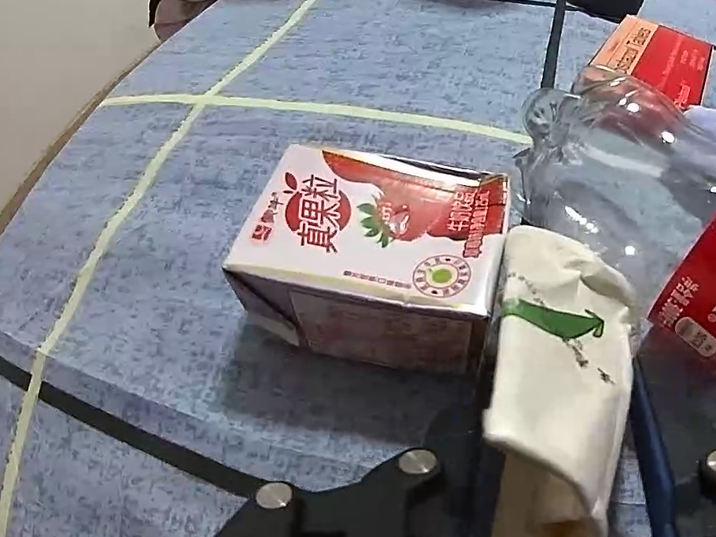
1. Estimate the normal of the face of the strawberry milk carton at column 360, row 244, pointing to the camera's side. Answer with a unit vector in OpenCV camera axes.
[-0.07, -0.60, -0.80]
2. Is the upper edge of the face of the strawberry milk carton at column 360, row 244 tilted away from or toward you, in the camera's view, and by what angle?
Away by 40 degrees
